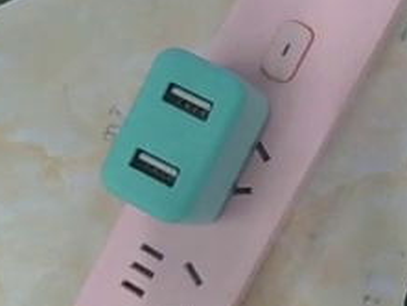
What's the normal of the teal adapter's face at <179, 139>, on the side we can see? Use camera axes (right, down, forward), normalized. x=-0.21, y=-0.07, z=-0.98
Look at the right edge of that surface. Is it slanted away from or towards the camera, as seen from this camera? Towards the camera
